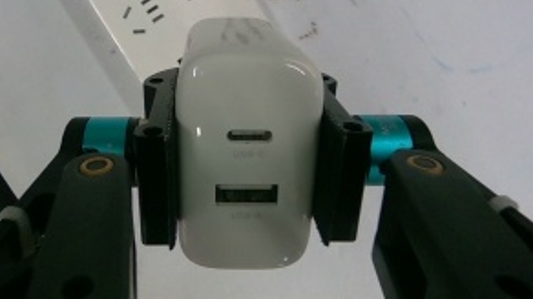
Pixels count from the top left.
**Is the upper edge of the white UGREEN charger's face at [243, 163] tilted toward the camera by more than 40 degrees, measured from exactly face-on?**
no

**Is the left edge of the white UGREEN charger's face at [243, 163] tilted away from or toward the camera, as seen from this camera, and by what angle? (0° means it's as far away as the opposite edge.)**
toward by 7 degrees

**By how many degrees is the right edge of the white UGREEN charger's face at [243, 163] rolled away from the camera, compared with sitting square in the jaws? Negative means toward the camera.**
-1

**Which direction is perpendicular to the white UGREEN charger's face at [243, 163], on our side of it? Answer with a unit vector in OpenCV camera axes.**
(0.16, 0.41, -0.90)

